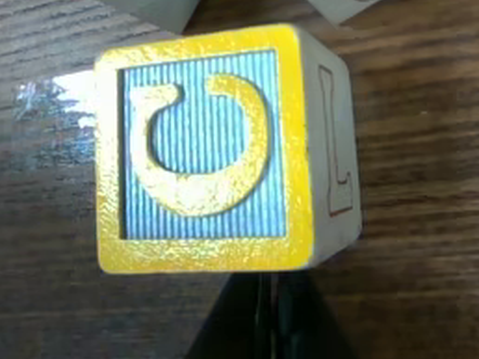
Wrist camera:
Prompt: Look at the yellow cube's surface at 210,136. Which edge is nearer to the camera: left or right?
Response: the right edge

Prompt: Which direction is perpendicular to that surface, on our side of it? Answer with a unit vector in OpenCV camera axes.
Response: (-0.35, -0.01, -0.94)

